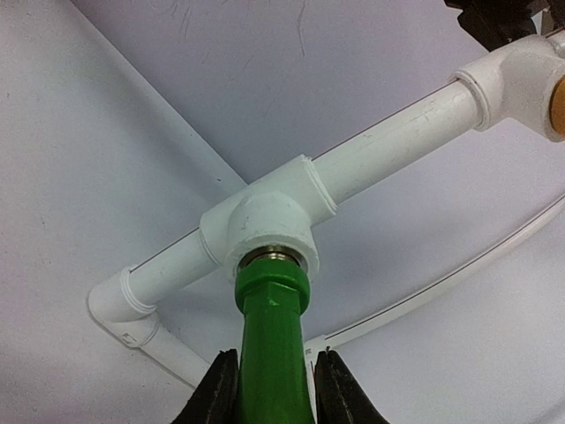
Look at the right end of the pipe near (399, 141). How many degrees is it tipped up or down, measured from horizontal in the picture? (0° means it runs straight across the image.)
29 deg up
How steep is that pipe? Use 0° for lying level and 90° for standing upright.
88 deg
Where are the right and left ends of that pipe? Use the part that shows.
(474, 99) and (323, 184)
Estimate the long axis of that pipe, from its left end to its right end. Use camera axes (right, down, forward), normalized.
(0.85, -0.48, -0.23)
